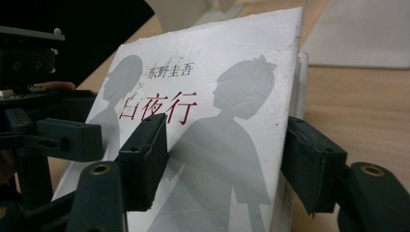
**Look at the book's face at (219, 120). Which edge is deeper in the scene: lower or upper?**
upper

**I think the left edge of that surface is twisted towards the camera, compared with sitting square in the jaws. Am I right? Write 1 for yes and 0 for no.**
0

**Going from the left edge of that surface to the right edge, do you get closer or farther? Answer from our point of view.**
closer

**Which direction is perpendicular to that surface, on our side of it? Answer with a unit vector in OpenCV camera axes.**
x=-0.47, y=-0.37, z=-0.80

